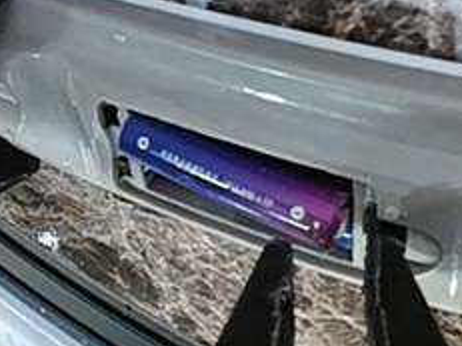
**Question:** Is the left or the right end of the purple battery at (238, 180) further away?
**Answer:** left

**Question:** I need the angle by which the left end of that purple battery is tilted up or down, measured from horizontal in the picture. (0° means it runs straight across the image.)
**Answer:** 22 degrees up

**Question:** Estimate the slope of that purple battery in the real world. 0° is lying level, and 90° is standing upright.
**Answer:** 3 degrees

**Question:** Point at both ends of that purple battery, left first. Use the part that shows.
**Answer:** (121, 129) and (358, 224)

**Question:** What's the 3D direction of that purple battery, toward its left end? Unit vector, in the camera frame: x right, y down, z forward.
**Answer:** x=-0.88, y=-0.36, z=0.32

